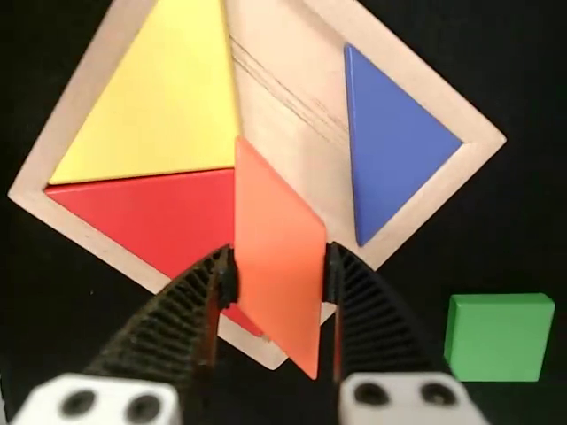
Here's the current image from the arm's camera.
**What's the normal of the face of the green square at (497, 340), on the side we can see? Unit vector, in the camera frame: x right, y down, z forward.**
[-0.05, 0.34, -0.94]

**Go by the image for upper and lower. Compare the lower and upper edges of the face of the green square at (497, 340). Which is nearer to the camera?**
the upper edge

